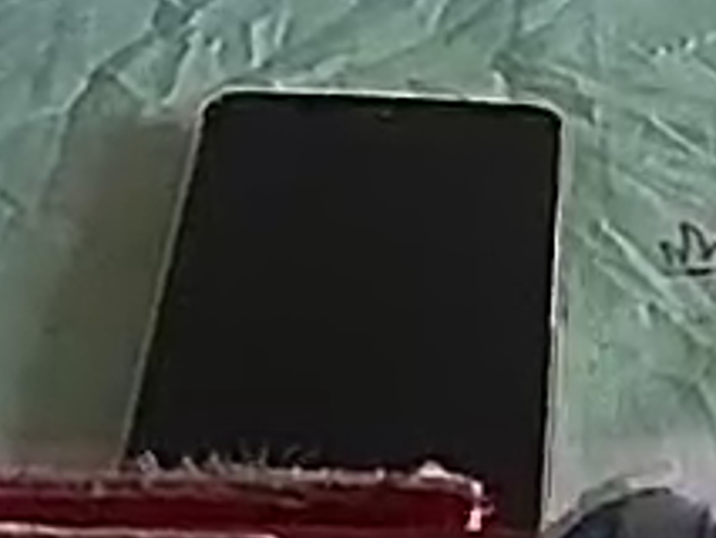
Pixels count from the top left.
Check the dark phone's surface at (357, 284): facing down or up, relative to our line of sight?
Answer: Up
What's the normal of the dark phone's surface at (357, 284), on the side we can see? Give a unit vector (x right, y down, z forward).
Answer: x=0.02, y=-0.79, z=-0.62
